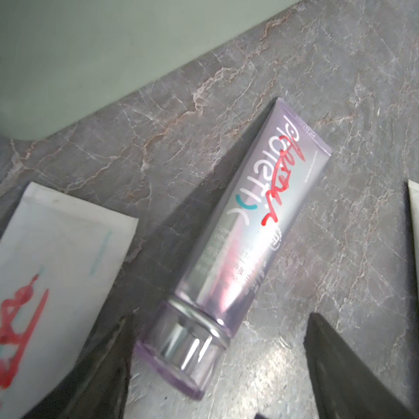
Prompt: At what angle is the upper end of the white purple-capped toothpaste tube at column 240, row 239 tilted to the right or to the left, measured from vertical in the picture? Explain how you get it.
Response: Ends: upper column 305, row 110; lower column 169, row 382
Result: To the right by 27°.

